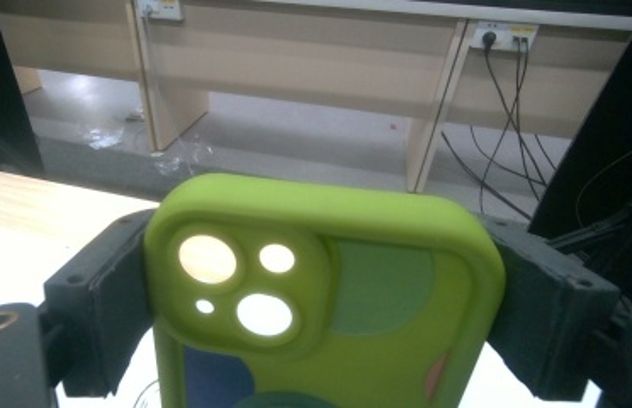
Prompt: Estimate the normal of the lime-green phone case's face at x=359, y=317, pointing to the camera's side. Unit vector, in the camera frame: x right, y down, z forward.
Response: (0.02, 0.32, -0.95)

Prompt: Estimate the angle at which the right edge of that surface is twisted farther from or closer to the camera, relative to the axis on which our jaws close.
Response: Closer by 6 deg

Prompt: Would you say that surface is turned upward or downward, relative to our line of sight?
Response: Down

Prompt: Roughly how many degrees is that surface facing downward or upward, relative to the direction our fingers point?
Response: Down by 1 deg

